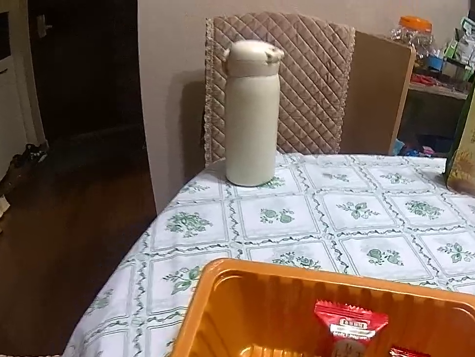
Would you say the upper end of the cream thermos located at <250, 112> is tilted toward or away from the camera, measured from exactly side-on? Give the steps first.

Ends: upper <251, 39>; lower <251, 186>
Axis, lower to upper (right, down, forward): [-0.06, -0.88, -0.48]
Result: toward the camera

